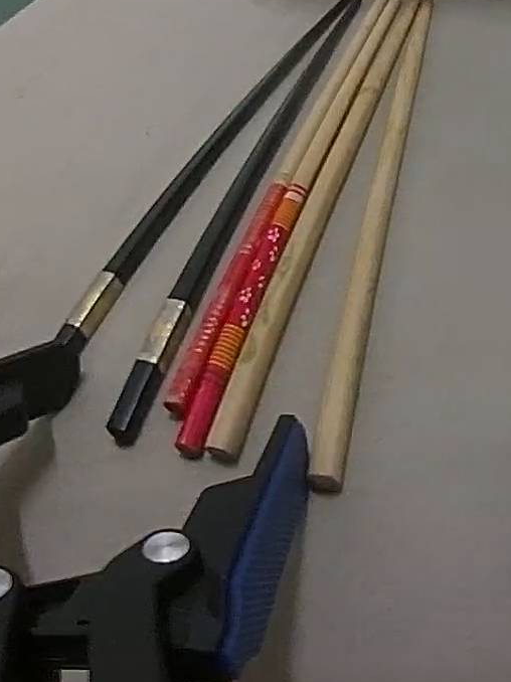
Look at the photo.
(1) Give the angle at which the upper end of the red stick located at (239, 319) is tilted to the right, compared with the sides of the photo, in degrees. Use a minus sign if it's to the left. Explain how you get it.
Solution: Ends: upper (300, 186); lower (184, 455)
Result: 23
